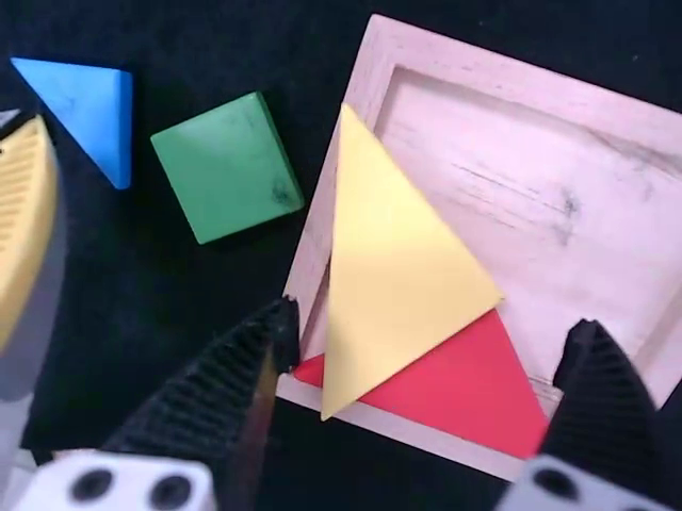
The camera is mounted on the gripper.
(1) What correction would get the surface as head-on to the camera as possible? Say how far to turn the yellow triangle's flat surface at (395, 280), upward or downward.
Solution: Turn it 18° up
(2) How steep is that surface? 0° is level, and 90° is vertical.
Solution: 2°
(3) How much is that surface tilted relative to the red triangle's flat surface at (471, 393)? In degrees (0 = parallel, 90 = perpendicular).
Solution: 4°
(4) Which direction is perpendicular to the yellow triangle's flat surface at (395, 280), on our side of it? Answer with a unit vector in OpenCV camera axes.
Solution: (-0.12, 0.27, -0.96)
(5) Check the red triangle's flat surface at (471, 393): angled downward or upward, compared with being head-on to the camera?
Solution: Down
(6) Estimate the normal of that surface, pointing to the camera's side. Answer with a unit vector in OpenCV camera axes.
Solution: (-0.12, 0.33, -0.94)
